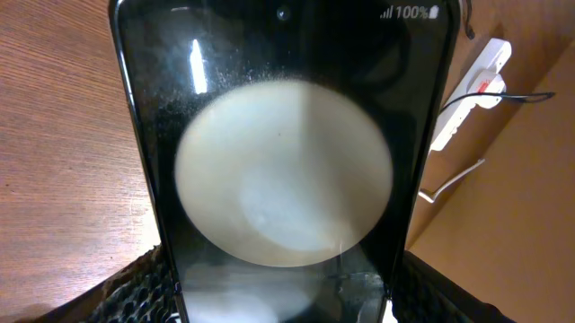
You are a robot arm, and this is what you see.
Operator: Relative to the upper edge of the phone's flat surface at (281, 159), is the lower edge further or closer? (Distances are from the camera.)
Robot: Further.
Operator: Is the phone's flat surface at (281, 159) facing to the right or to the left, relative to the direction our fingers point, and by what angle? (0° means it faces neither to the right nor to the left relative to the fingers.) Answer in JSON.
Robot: {"direction": "right", "degrees": 1}
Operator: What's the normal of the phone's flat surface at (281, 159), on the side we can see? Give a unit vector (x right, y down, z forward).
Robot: (0.01, 0.41, -0.91)
